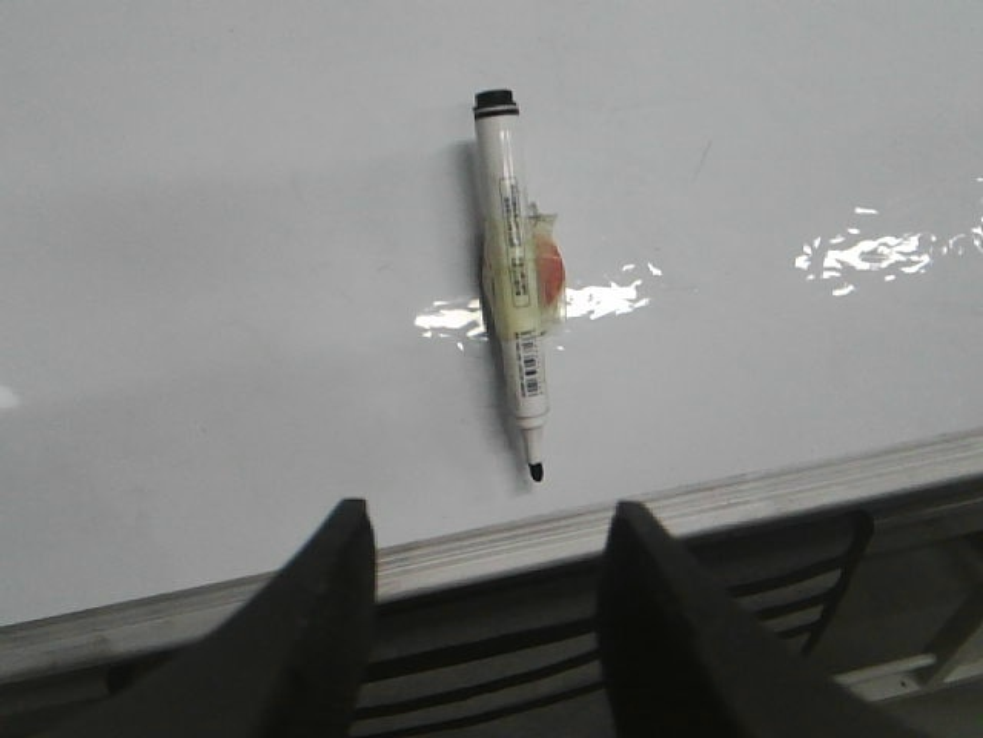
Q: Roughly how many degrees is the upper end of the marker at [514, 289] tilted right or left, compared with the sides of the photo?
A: 7 deg left
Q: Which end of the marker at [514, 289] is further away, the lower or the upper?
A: lower
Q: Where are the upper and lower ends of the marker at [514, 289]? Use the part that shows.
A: [491, 90] and [537, 480]
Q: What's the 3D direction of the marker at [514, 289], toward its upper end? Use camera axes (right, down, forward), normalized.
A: x=-0.12, y=-0.96, z=-0.26
